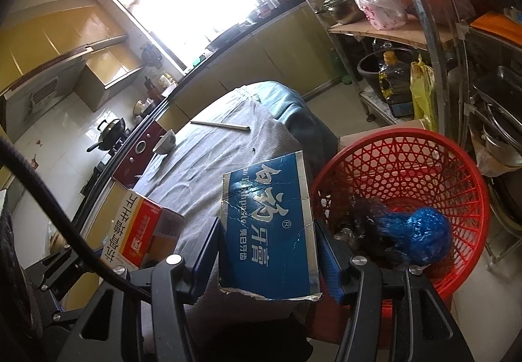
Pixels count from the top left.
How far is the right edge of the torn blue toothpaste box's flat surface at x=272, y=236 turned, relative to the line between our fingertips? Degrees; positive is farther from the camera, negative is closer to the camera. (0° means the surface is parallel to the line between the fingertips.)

-16

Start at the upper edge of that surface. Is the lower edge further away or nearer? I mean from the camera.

Nearer.

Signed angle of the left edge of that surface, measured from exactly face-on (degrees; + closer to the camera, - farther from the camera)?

-14

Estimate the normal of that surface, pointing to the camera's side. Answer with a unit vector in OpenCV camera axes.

[-0.28, -0.52, -0.81]

